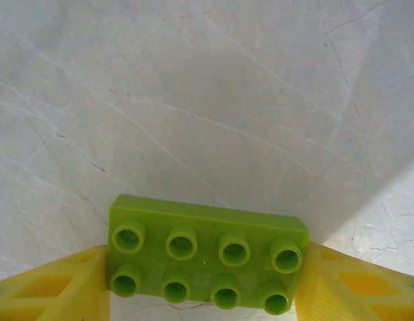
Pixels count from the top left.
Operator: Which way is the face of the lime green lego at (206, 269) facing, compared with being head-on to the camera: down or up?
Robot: Down.
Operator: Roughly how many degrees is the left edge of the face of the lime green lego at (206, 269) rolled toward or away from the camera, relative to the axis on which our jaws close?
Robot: 1° toward the camera.
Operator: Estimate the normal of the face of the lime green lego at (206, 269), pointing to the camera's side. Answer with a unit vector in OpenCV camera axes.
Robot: (0.04, 0.19, -0.98)
